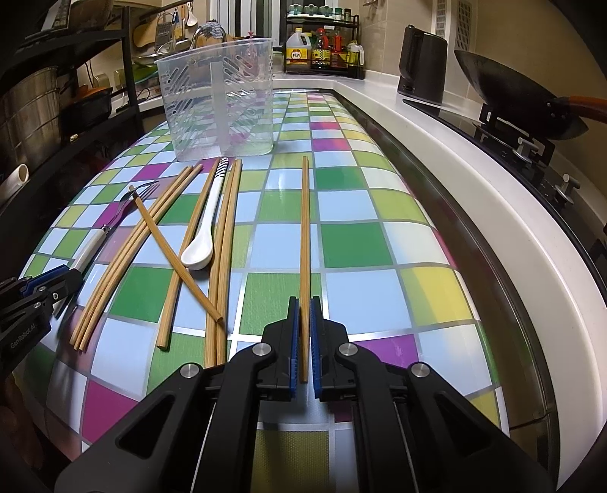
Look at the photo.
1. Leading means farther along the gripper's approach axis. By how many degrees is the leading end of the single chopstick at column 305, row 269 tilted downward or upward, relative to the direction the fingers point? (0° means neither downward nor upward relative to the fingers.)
up by 31 deg
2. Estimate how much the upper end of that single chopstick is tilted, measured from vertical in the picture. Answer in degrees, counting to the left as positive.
0
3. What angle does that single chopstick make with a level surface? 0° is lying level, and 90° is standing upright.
1 deg
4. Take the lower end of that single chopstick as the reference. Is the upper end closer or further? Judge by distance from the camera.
further
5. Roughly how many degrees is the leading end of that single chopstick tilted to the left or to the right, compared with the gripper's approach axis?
right by 1 deg
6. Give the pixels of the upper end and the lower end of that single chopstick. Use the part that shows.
column 305, row 156 and column 304, row 382
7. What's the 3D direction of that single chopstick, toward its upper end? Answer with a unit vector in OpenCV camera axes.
(0.01, -0.71, 0.71)
